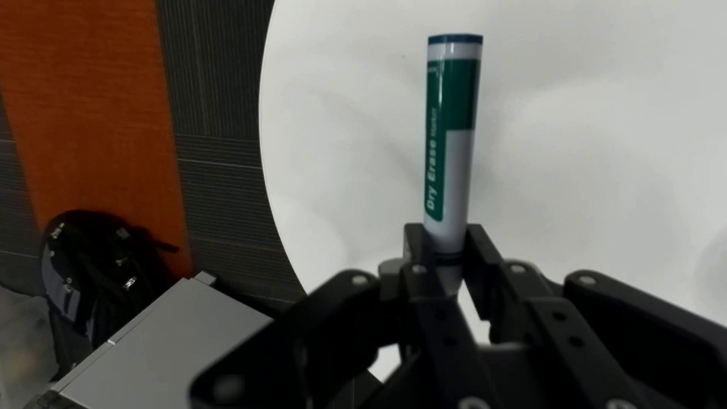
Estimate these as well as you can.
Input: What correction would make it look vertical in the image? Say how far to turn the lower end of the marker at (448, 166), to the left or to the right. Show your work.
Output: Ends: lower (444, 291); upper (453, 33)
Result: turn it 2 degrees to the right
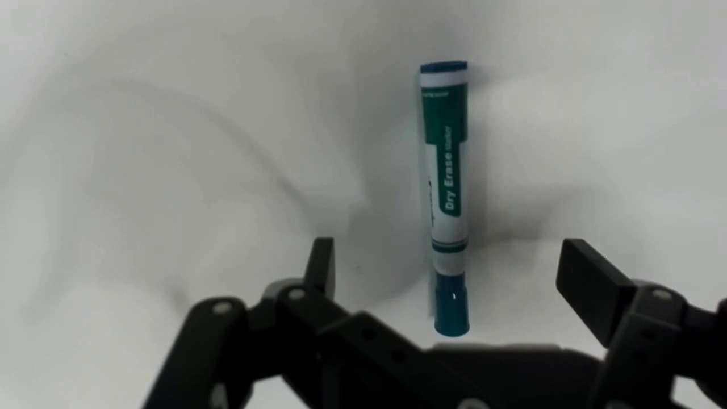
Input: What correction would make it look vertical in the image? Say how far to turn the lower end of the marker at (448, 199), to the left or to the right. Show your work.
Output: Ends: lower (450, 336); upper (446, 61)
Result: turn it 1 degree to the left
